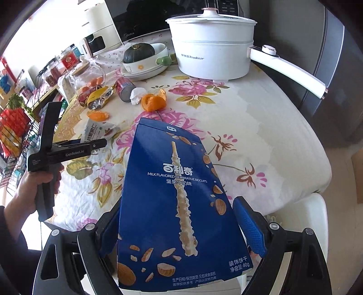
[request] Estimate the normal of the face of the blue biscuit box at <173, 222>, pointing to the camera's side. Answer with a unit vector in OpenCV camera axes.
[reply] [0.33, -0.76, -0.55]
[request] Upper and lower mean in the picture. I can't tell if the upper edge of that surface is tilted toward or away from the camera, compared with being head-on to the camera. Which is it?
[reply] Away
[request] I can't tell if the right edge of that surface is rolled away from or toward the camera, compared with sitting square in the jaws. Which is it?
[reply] Away
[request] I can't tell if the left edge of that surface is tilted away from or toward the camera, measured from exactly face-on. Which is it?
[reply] Toward
